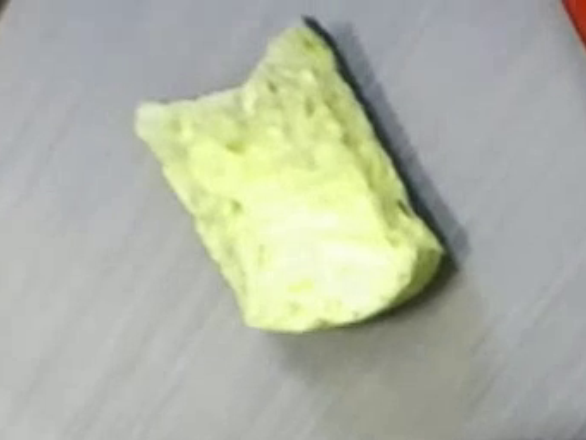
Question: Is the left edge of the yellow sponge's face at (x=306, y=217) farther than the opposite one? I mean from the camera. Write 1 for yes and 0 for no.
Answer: 1

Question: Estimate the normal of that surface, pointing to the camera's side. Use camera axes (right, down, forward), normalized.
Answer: [-0.45, 0.07, -0.89]

